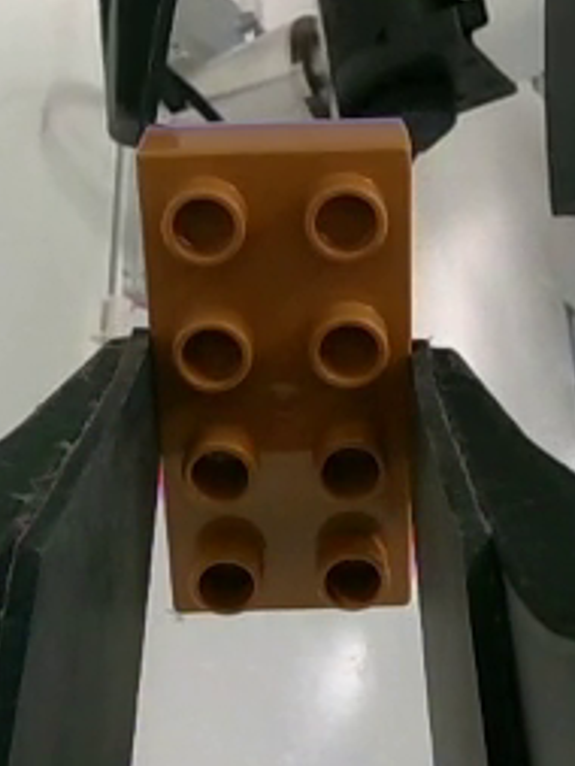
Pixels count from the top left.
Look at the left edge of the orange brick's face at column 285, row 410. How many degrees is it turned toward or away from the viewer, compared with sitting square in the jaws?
toward the viewer by 2°
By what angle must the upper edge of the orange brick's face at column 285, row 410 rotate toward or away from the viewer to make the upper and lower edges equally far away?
turn it away from the viewer by 28°
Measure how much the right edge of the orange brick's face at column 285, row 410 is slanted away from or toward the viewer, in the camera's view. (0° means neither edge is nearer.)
0°
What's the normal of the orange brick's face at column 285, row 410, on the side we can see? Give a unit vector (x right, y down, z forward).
[0.00, 0.45, -0.89]
